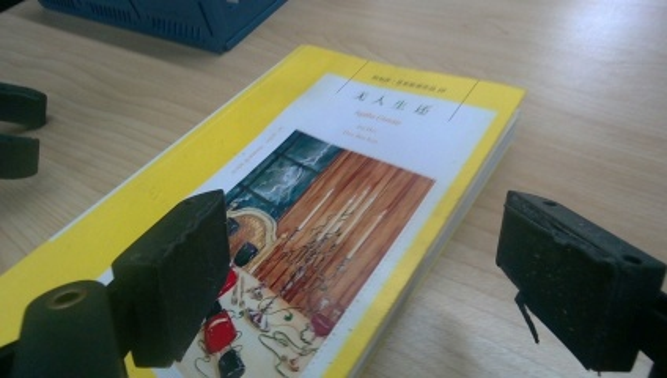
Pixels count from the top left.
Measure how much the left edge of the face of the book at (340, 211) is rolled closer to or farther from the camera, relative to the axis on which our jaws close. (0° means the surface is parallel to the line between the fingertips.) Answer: 11 degrees farther.
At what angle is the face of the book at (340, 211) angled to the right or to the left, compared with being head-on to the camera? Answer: 11 degrees left.
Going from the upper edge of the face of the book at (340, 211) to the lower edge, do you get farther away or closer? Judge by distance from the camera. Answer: Closer.
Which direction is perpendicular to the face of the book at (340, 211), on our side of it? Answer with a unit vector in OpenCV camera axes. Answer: (-0.18, -0.59, -0.79)
